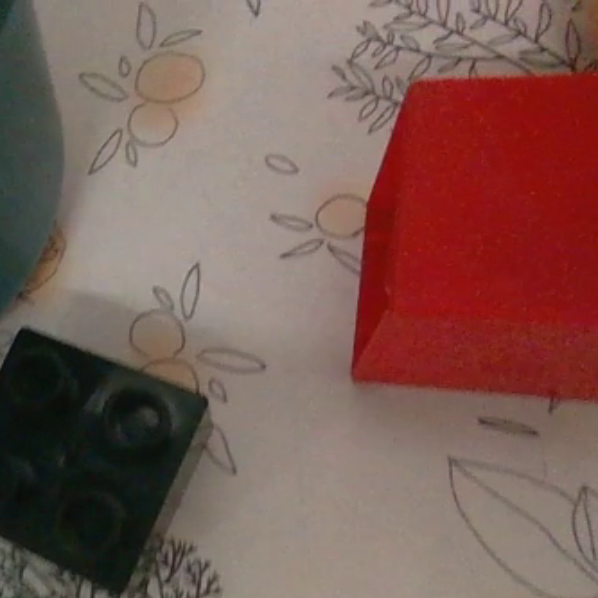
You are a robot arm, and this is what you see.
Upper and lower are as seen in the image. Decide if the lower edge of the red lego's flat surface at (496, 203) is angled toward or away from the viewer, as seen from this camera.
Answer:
Toward.
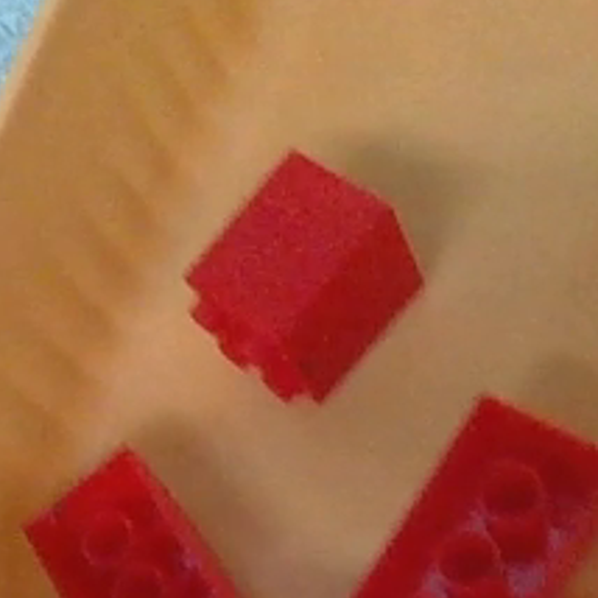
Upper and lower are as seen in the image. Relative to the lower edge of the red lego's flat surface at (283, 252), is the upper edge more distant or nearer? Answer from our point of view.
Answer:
More distant.
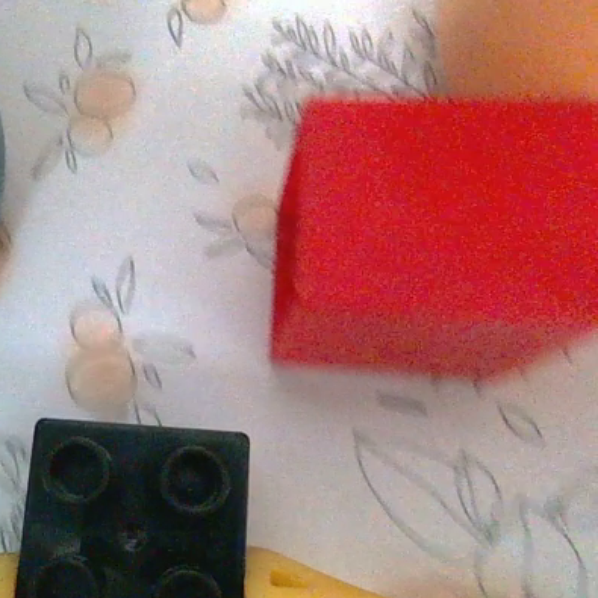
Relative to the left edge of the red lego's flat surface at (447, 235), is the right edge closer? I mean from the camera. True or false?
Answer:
False.
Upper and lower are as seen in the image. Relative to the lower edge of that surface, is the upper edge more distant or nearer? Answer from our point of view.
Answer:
More distant.
